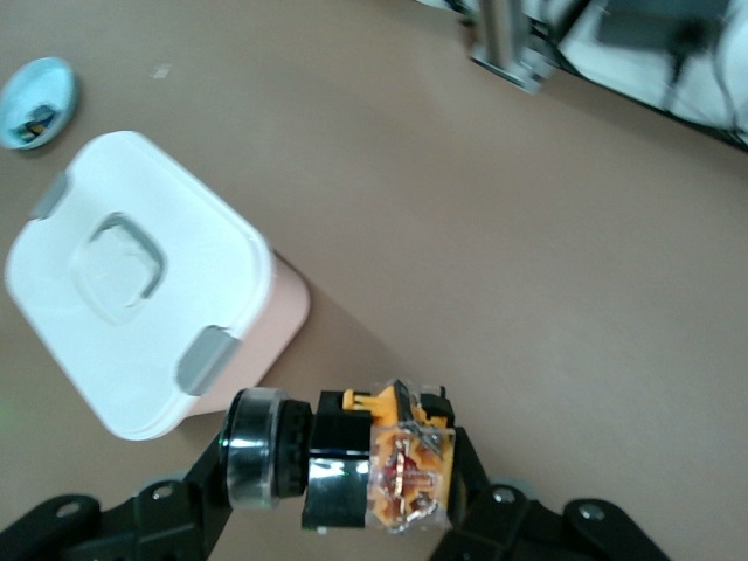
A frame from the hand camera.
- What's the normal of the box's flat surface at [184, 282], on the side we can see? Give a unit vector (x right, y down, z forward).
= x=-0.37, y=-0.22, z=-0.90
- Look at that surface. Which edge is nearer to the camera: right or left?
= the right edge
